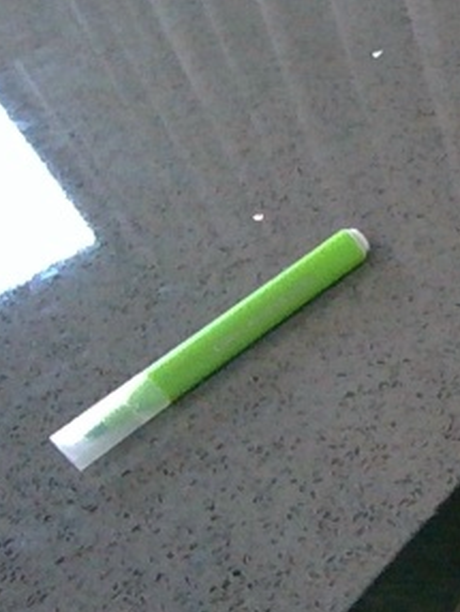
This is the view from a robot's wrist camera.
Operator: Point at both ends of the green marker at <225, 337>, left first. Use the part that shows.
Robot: <65, 455> and <363, 235>
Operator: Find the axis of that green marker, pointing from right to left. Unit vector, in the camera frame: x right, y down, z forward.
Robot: (-0.78, 0.61, -0.14)
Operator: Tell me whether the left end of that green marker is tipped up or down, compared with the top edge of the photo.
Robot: down
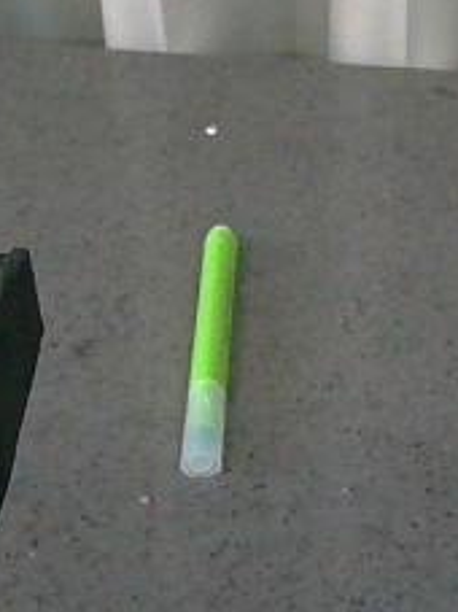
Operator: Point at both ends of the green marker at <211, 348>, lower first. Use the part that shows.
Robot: <200, 476> and <222, 227>
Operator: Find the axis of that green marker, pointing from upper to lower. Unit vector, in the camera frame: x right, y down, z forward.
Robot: (-0.05, 0.71, -0.70)
